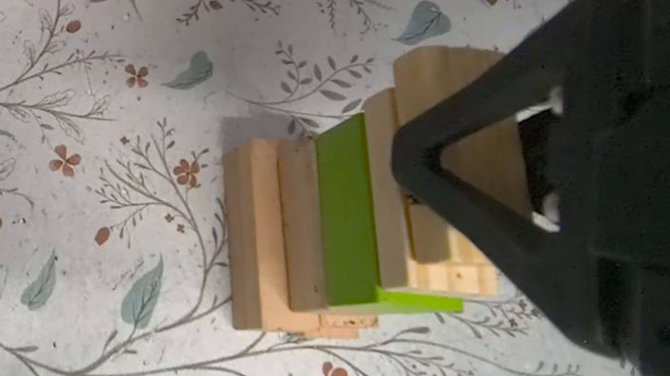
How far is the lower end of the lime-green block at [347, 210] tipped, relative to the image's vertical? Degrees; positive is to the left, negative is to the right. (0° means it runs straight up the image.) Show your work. Ends: lower [354, 308]; upper [341, 115]
Result: -4
